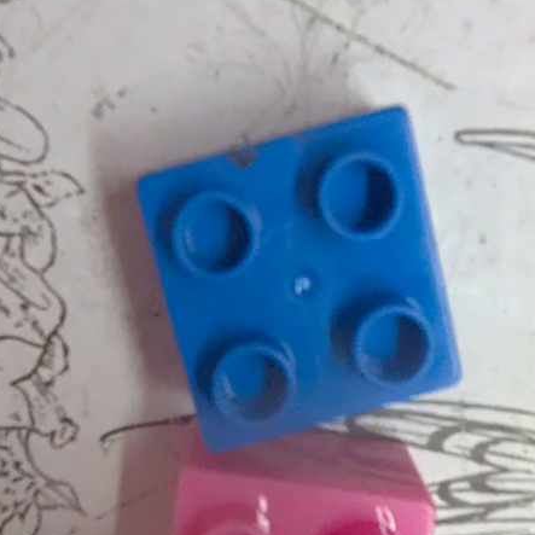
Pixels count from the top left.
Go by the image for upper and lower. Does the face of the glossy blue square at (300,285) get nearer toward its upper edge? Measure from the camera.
Yes
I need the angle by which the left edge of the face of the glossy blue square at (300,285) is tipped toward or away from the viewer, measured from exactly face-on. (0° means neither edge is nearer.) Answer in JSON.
{"direction": "toward", "degrees": 2}
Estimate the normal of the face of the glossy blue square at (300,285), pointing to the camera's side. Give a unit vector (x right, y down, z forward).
x=-0.01, y=0.16, z=-0.99
